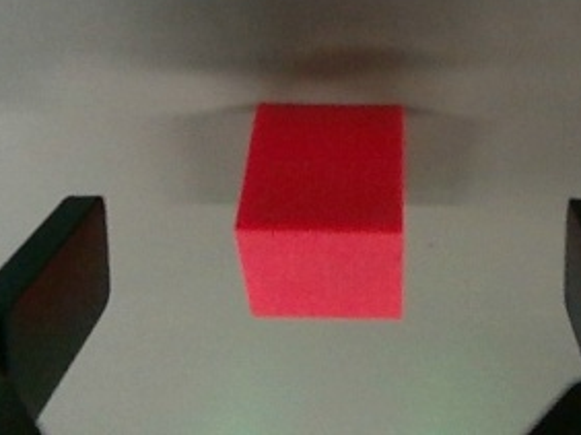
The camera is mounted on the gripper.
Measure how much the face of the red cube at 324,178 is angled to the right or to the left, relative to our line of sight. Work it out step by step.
Normal (right, down, forward): x=-0.13, y=-0.42, z=-0.90
Result: 6° left

